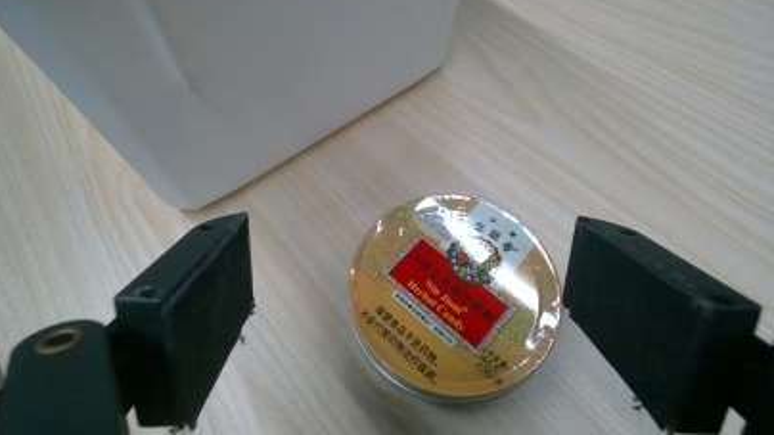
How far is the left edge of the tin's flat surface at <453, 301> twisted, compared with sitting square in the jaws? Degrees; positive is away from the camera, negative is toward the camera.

3

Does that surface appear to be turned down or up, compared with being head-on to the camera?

Up.

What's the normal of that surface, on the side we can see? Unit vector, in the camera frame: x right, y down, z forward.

x=0.01, y=-0.50, z=-0.87

